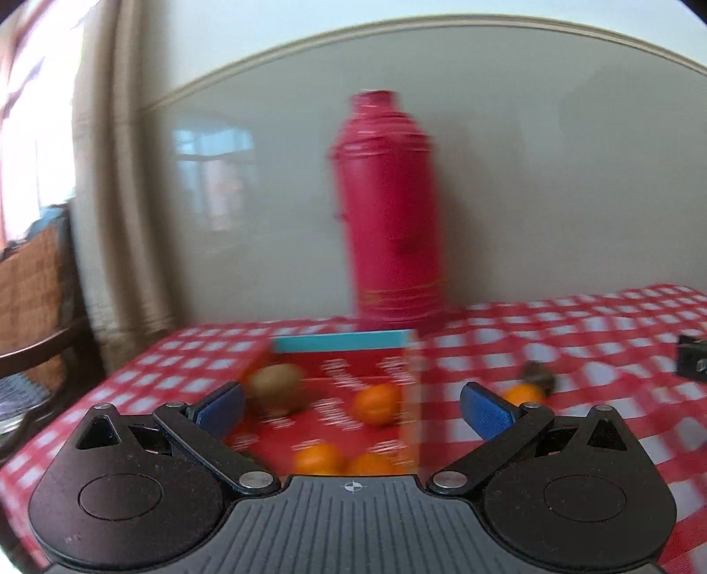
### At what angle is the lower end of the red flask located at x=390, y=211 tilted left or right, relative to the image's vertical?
8° right

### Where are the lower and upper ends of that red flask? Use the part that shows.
x=404, y=333 and x=371, y=91

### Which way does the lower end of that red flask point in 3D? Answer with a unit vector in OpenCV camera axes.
[0.14, 0.96, 0.24]

